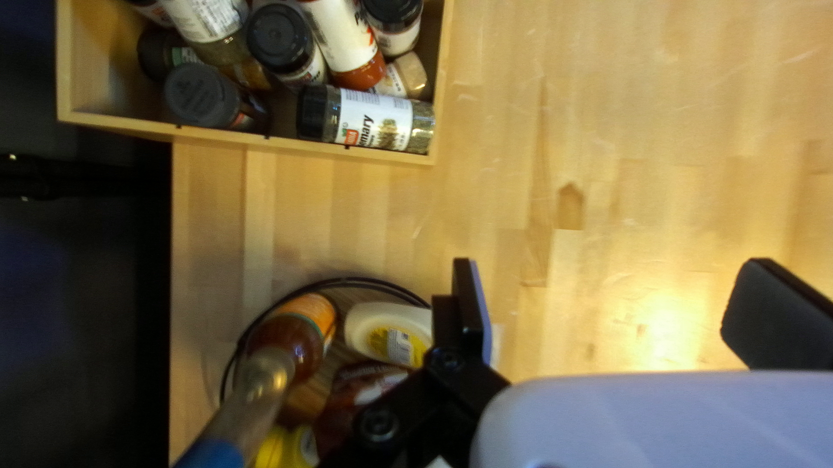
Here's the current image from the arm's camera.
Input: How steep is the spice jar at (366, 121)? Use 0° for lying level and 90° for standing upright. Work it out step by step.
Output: Ends: left (297, 110); right (433, 132)
Axis, right to left (right, down, forward): (-0.94, -0.08, -0.33)
Up: (0.02, 0.12, -0.99)
Result: 17°.
